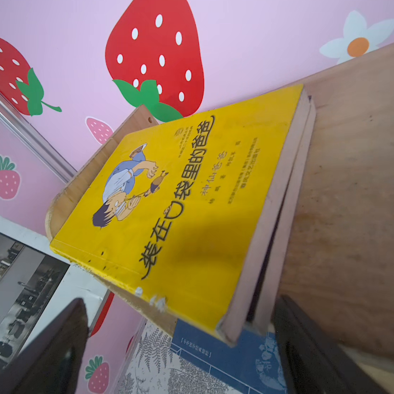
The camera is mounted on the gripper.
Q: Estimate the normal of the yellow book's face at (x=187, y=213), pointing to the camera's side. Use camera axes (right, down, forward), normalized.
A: [-0.54, -0.61, -0.59]
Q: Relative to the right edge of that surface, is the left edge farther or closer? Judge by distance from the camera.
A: farther
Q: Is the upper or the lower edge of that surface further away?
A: upper
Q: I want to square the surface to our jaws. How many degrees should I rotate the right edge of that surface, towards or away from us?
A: turn it 35 degrees away from us
